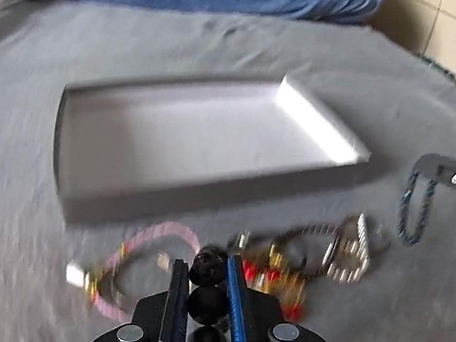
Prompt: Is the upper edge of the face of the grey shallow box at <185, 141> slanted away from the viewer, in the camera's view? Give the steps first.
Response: Normal (right, down, forward): [0.16, -0.75, -0.64]
Result: yes

